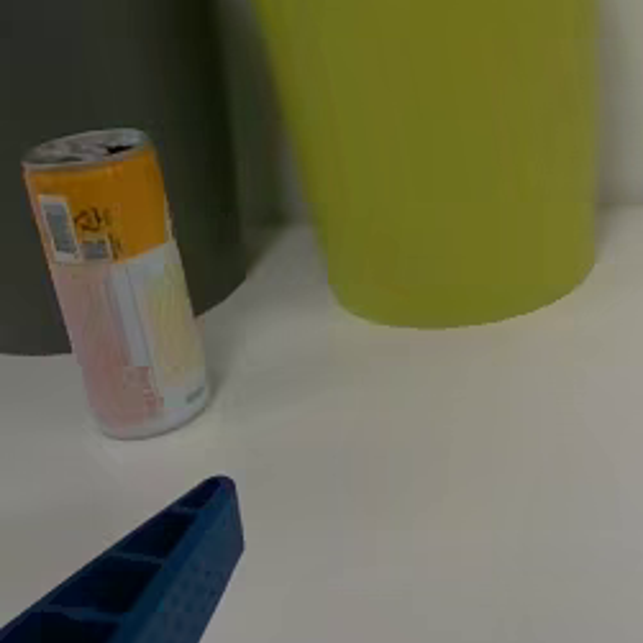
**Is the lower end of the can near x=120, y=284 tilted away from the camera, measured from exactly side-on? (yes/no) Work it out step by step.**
Ends: lower x=155, y=434; upper x=85, y=132
Axis, upper to lower (right, down, forward): (0.16, 0.90, 0.40)
Result: Yes.

